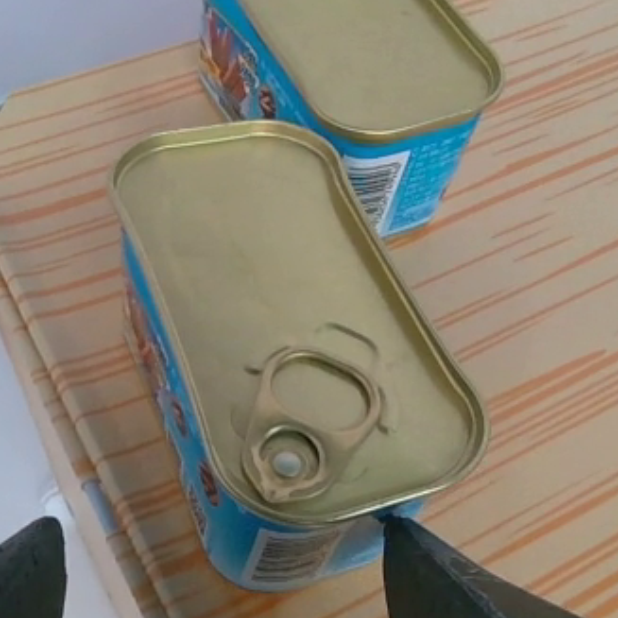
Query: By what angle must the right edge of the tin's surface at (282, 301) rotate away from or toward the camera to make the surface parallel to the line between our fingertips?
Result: turn it toward the camera by 2 degrees
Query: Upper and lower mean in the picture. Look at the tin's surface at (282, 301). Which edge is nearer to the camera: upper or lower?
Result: the lower edge
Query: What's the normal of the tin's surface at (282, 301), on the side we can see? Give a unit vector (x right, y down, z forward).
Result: [0.12, -0.57, -0.81]
